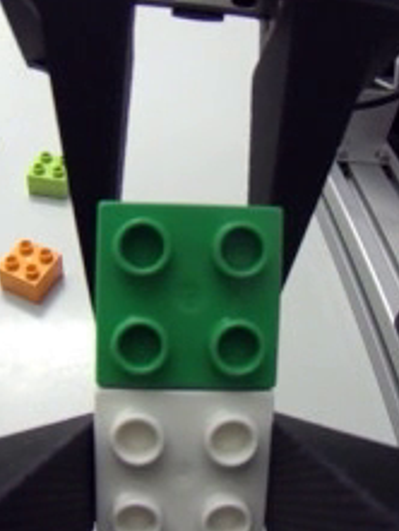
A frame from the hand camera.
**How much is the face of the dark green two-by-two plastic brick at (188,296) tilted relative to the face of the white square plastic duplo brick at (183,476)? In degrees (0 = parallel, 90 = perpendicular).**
3°

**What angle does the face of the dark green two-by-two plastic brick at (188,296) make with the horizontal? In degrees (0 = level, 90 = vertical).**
39°

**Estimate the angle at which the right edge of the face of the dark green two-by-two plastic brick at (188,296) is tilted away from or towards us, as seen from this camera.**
2° away

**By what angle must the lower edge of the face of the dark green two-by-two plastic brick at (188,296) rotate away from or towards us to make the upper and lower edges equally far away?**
Turn it 1° away from us

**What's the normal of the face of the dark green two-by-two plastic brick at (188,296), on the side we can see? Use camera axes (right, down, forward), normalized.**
[0.06, -0.08, -1.00]

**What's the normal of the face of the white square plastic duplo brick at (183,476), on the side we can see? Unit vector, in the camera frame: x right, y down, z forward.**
[0.05, -0.03, -1.00]

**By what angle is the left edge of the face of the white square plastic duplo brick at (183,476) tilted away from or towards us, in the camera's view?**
1° towards

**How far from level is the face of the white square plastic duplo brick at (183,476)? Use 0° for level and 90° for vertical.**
42°

